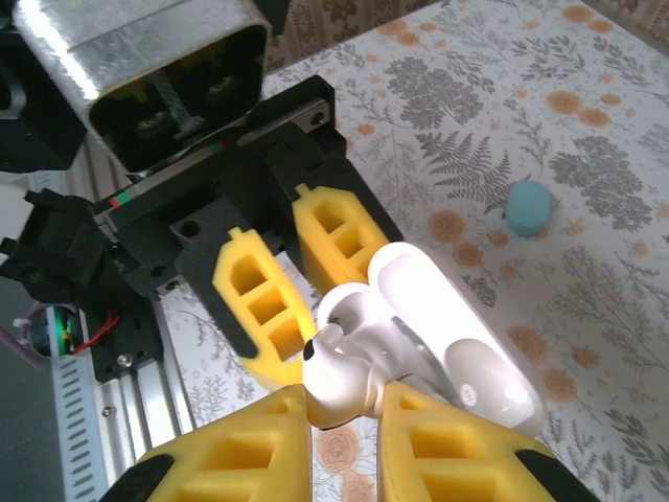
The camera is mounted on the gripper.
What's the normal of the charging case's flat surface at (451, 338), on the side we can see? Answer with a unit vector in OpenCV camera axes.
(-0.62, 0.20, -0.76)
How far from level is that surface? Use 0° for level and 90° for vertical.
49 deg
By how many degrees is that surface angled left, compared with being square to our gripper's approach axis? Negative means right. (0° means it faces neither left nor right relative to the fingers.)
39
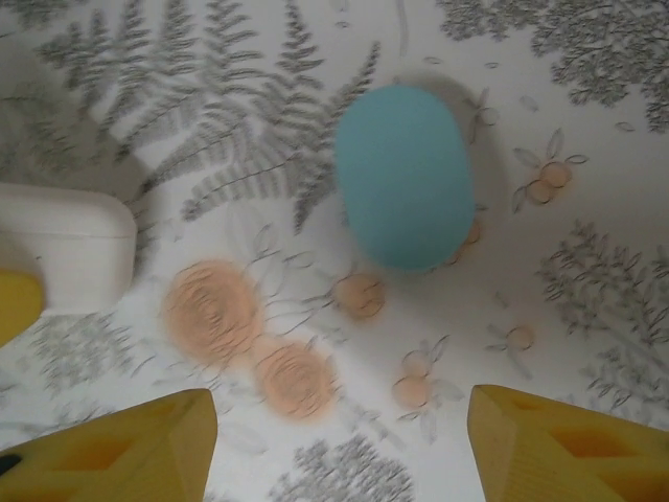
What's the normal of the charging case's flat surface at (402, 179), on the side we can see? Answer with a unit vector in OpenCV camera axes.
(-0.17, -0.02, -0.99)
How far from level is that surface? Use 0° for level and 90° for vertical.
3 deg
